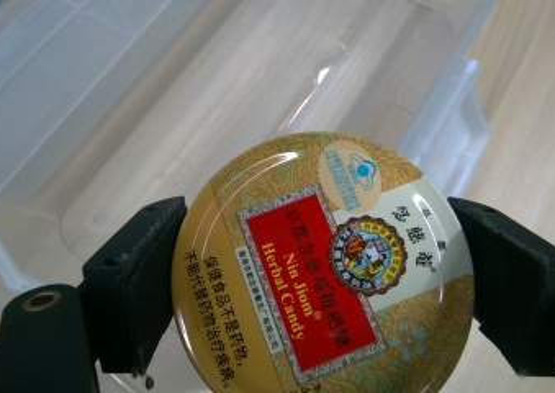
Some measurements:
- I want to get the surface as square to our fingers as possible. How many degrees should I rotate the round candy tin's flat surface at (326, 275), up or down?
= Turn it 29 deg down
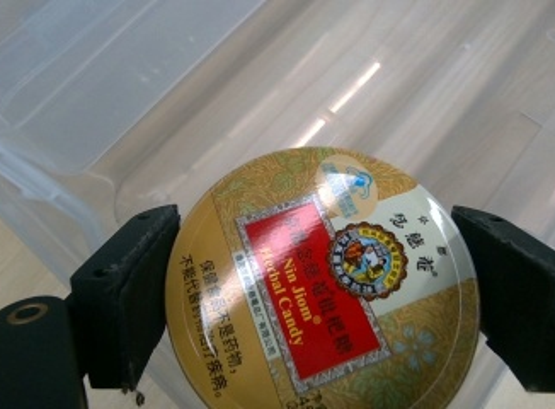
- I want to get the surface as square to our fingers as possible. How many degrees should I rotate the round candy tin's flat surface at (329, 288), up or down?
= Turn it 38 deg down
